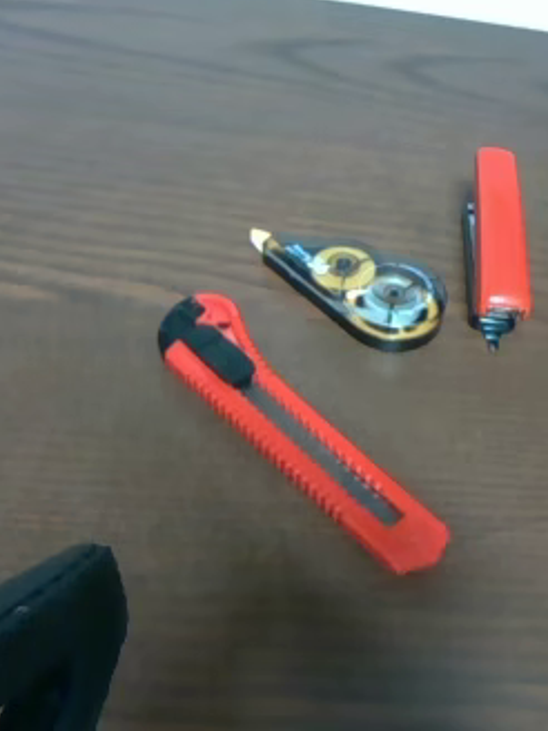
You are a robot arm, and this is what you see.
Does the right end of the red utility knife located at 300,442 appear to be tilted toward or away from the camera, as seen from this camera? toward the camera
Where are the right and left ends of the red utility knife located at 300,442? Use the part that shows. 432,566 and 166,315
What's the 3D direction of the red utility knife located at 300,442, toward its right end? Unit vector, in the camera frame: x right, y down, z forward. x=0.64, y=0.59, z=-0.49
